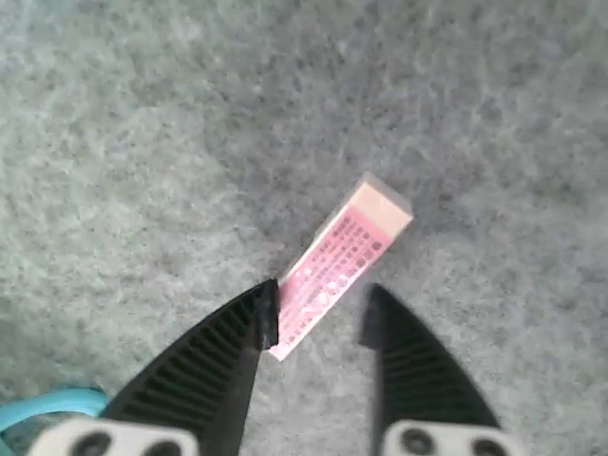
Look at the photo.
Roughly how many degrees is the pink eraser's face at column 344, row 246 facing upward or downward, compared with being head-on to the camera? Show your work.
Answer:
Normal (right, down, forward): (-0.13, 0.38, -0.92)
Result: downward by 25°
